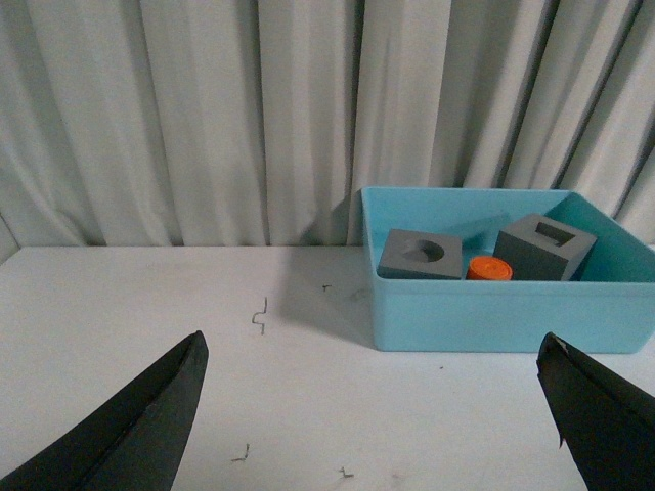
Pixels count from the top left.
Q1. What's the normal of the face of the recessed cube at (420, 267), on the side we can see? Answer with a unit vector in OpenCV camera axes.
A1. (-0.02, -0.86, -0.52)

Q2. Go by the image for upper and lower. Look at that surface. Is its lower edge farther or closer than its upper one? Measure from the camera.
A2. Closer

